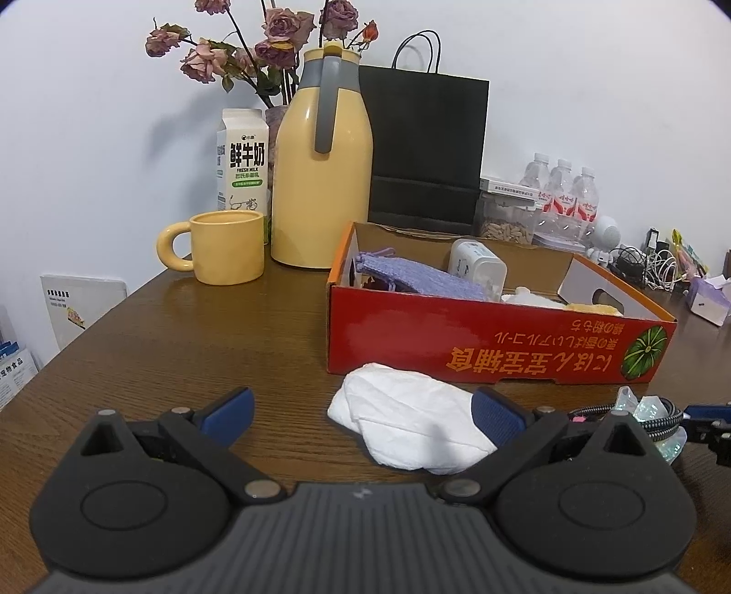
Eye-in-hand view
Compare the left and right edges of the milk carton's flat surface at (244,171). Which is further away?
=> right
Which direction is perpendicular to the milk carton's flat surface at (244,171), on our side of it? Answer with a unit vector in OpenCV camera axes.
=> x=0.54, y=0.35, z=-0.77
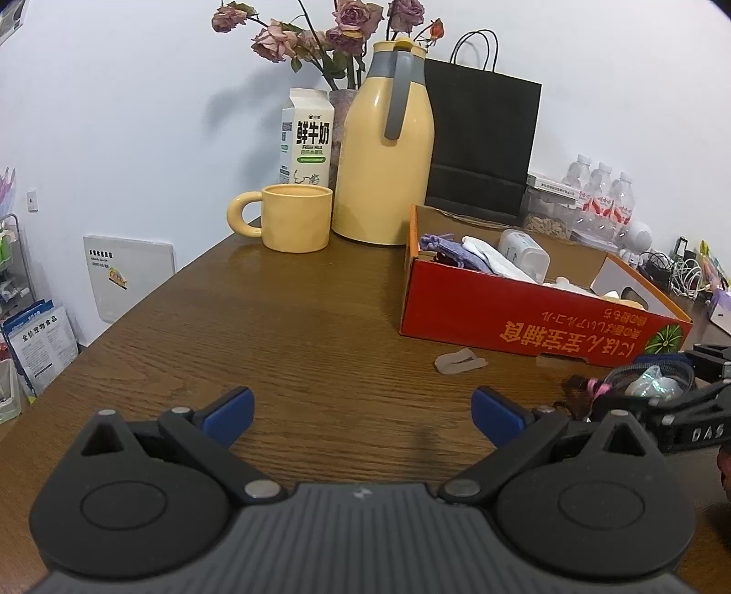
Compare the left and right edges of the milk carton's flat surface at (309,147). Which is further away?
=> right
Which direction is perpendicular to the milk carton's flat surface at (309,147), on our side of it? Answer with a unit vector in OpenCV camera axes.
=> x=0.44, y=0.44, z=-0.78
